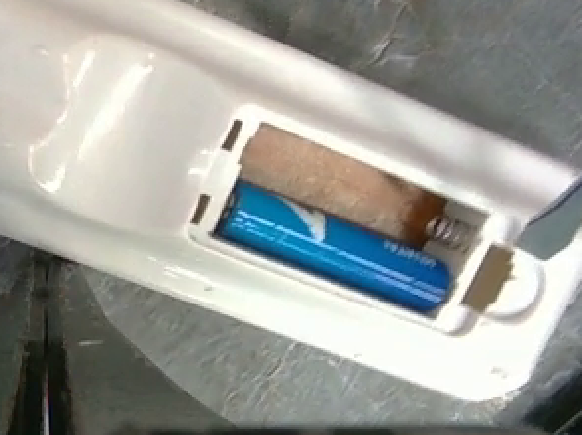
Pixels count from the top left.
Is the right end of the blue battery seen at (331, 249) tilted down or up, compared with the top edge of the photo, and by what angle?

down by 22°

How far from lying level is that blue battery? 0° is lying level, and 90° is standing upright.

2°

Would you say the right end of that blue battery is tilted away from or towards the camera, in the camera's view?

away from the camera

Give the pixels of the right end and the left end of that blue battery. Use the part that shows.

(447, 297) and (226, 206)

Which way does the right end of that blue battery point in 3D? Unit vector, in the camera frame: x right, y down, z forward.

[0.85, 0.36, 0.39]

